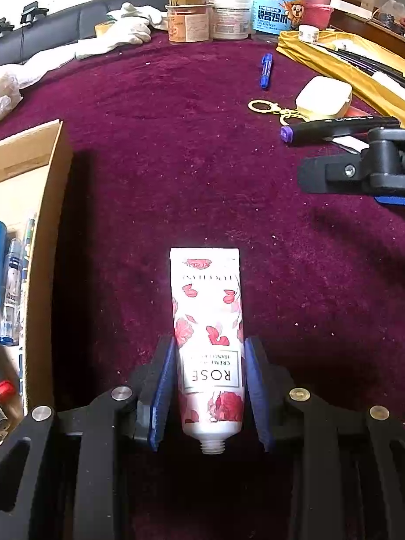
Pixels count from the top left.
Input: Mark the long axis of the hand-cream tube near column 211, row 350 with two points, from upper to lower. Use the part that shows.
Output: column 207, row 245 and column 214, row 453
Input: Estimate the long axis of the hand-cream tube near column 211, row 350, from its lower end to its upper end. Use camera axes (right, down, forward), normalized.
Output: x=-0.02, y=-0.89, z=0.46
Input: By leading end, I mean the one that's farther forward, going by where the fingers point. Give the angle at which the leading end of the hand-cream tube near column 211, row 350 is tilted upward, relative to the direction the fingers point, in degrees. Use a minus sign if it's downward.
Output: 48
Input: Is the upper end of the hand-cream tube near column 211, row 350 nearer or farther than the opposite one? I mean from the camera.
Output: Farther.
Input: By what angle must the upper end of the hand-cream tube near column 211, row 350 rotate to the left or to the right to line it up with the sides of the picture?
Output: Turn it right by 2 degrees.
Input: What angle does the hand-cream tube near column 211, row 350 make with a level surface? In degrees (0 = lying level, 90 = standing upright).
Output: 0 degrees.
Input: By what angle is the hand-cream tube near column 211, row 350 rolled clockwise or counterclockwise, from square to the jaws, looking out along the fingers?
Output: CCW by 2 degrees.
